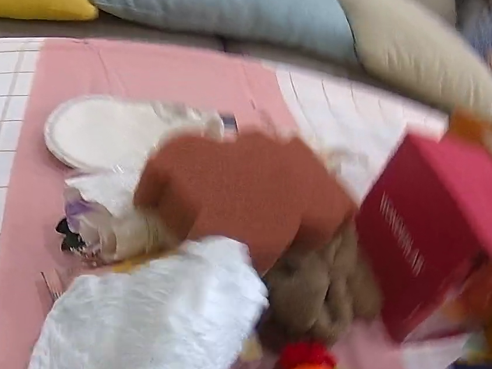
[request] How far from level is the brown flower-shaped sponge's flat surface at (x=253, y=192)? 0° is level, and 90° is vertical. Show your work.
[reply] Normal (right, down, forward): x=0.23, y=-0.61, z=-0.76
Up: x=0.32, y=-0.73, z=-0.60
Result: 12 degrees.
